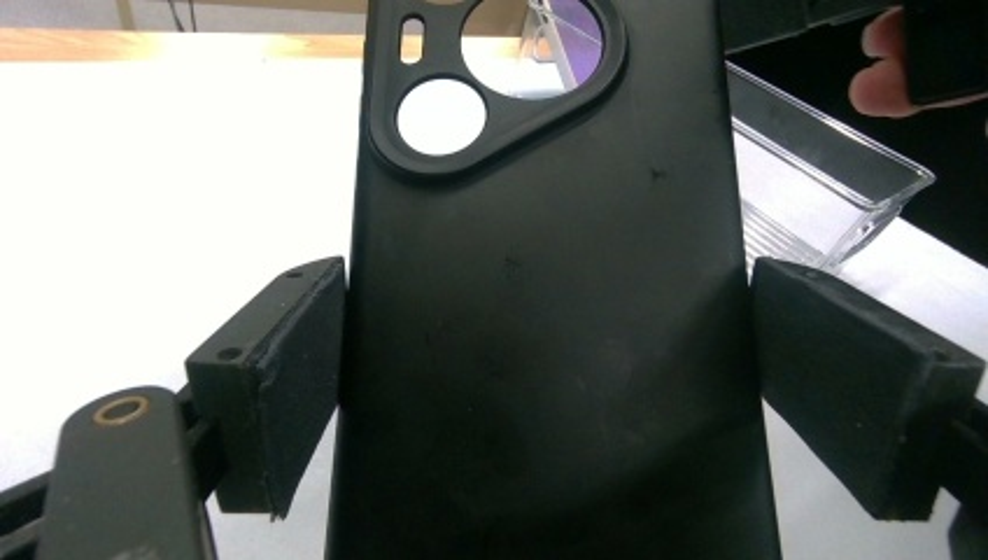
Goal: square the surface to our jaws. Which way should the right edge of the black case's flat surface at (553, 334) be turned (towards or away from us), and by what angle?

turn it away from us by 1°

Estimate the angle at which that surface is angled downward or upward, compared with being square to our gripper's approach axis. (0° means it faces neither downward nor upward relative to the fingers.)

up by 31°

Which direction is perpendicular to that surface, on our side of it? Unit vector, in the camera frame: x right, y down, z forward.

(-0.02, -0.23, -0.97)

